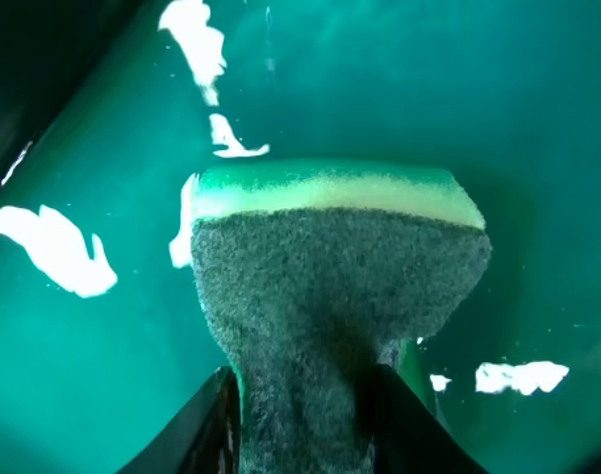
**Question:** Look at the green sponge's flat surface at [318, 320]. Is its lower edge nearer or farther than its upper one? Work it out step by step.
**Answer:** Normal (right, down, forward): [0.02, 0.28, -0.96]
Result: Farther.

